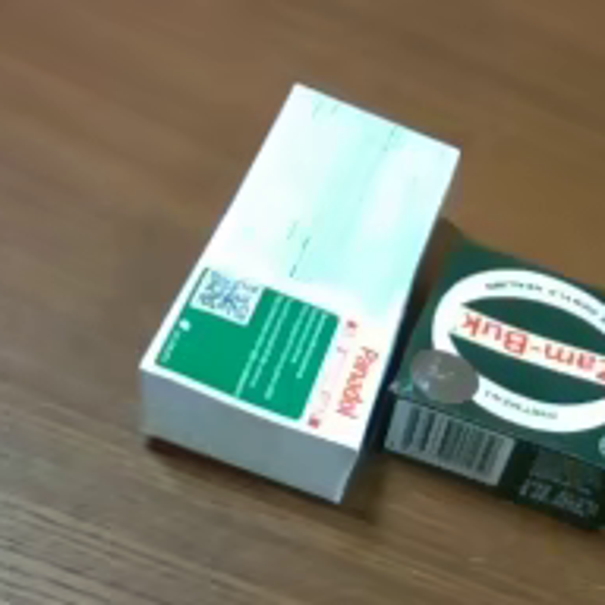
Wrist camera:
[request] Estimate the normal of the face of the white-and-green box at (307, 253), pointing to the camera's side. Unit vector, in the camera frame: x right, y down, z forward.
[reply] x=0.14, y=-0.71, z=-0.69
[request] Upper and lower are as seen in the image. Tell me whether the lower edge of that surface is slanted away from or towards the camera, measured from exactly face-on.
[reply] towards
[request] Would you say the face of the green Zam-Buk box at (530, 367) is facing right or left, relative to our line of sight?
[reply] right
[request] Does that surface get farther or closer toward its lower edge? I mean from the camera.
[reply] closer
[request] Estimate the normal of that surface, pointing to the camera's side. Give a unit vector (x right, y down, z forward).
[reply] x=0.08, y=-0.71, z=-0.70
